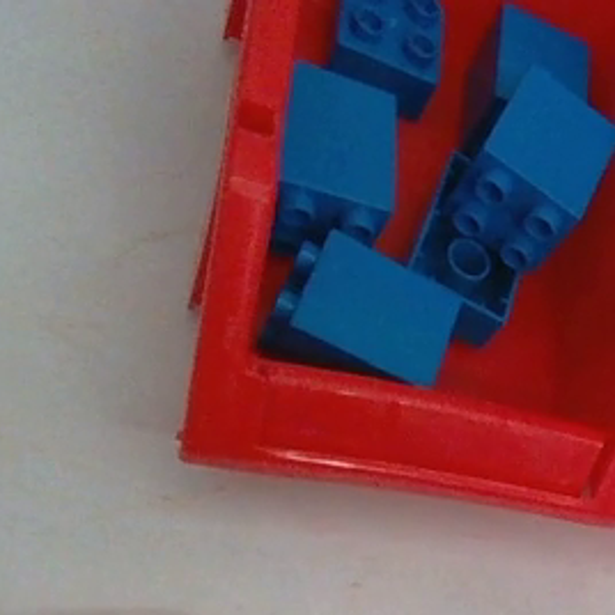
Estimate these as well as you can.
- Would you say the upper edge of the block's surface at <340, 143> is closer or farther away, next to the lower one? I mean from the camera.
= Farther away
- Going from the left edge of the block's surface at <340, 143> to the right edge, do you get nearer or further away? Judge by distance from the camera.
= Further away
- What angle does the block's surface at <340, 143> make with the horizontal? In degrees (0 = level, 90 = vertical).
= 3°
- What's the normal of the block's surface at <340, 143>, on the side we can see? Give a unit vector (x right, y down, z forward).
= (0.27, -0.43, -0.86)
